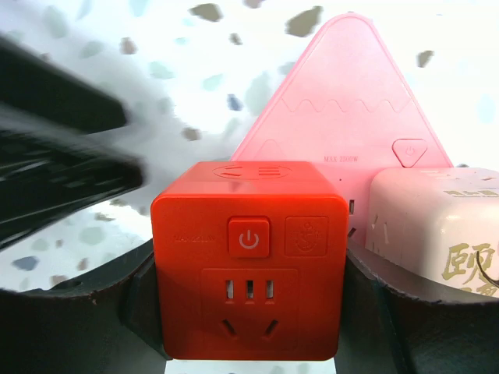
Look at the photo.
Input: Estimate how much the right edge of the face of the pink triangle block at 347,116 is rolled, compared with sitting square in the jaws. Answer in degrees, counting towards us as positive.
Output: 0
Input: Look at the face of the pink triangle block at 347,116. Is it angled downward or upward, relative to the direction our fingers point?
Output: upward
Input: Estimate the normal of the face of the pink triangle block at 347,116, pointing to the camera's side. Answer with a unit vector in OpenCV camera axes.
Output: [-0.02, 0.21, -0.98]
